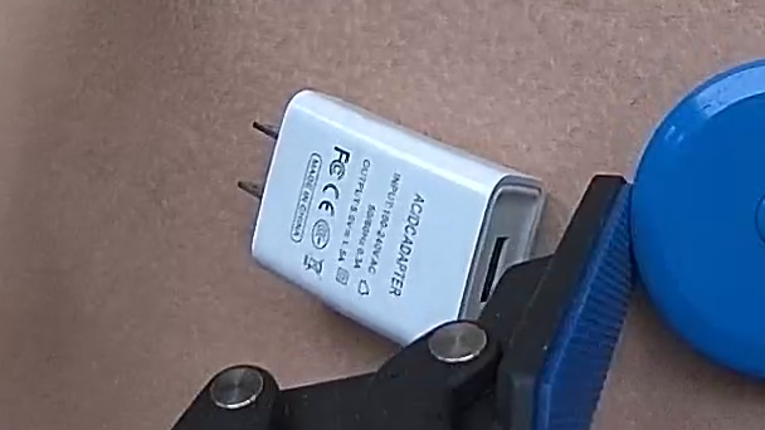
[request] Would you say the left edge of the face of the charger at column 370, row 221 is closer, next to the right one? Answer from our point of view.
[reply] Nope
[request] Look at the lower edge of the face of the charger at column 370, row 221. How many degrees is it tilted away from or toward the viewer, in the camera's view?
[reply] 2° away from the viewer
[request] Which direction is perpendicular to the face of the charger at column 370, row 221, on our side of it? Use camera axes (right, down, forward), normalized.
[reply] (-0.56, 0.01, -0.83)
